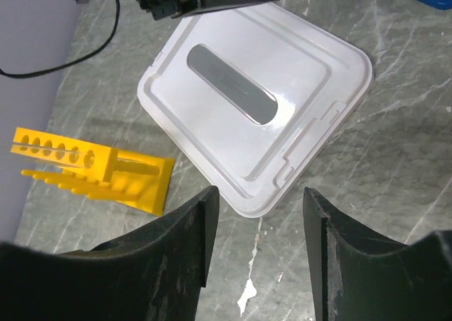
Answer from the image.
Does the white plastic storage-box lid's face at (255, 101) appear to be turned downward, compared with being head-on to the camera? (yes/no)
no
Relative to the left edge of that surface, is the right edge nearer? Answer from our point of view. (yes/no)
yes
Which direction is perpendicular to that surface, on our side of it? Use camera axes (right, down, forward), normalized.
[-0.56, -0.16, -0.82]
